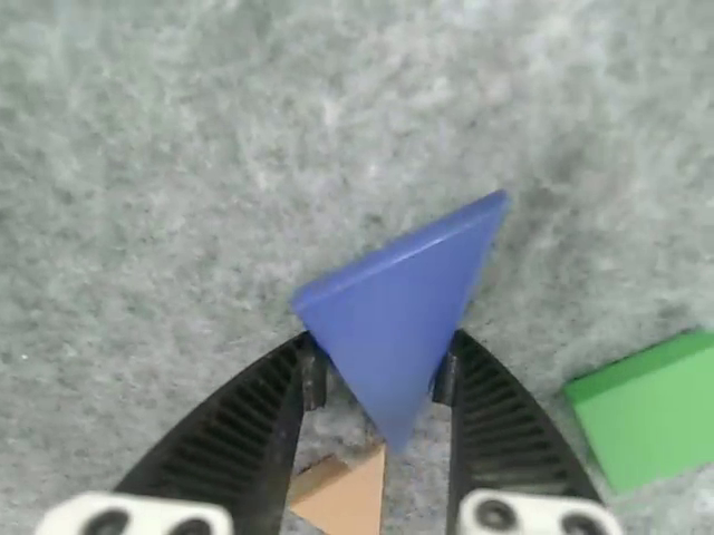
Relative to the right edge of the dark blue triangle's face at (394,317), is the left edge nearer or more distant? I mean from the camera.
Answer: nearer
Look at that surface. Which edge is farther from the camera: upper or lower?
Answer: lower
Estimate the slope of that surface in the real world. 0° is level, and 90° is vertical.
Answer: 7 degrees
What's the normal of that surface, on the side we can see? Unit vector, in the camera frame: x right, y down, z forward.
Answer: [0.08, 0.48, -0.87]
